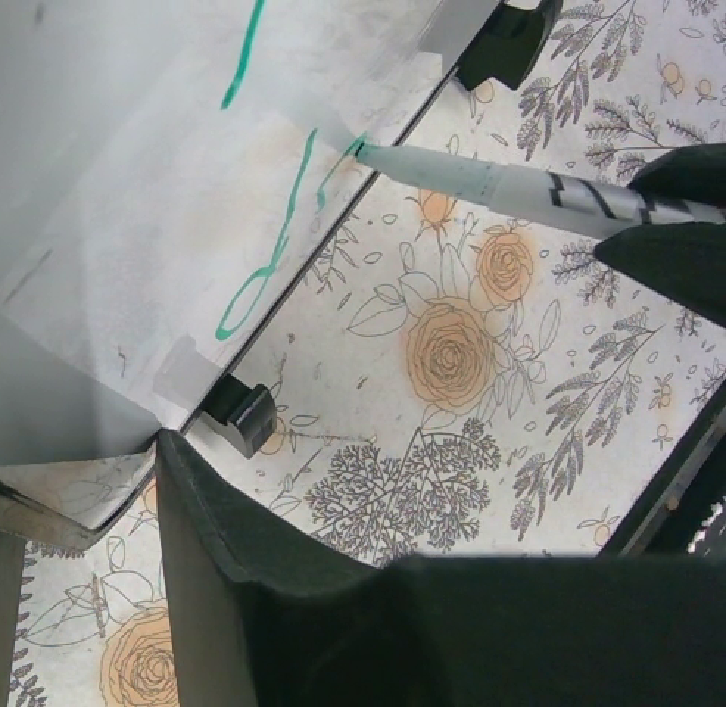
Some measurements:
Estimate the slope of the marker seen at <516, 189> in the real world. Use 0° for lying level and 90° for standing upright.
48 deg
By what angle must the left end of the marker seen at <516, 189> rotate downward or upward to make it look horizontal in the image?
turn it 12 deg down
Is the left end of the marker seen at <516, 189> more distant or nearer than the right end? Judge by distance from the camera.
more distant
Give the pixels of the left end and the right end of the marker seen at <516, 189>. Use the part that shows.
<357, 154> and <719, 232>
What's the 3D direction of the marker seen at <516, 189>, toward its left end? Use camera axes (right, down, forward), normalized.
x=-0.89, y=-0.38, z=0.25
